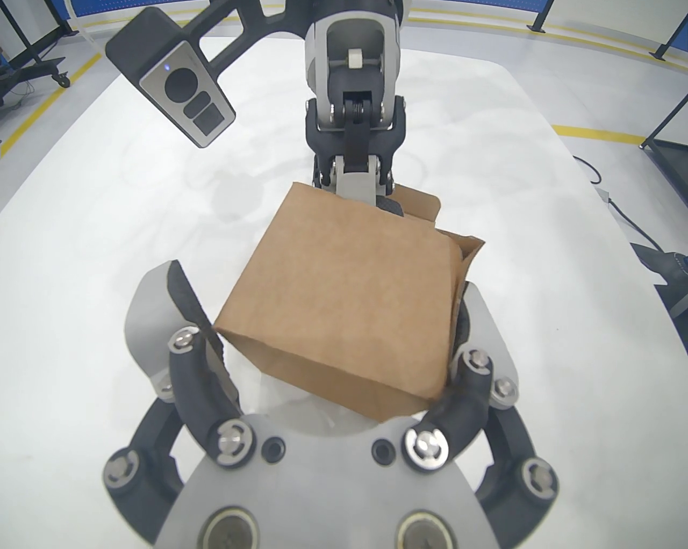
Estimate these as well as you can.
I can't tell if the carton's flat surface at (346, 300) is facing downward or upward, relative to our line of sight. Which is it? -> Upward
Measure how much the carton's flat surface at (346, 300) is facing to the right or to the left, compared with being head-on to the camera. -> 6 deg to the right
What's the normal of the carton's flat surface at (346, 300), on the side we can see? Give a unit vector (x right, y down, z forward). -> x=0.08, y=-0.50, z=-0.86
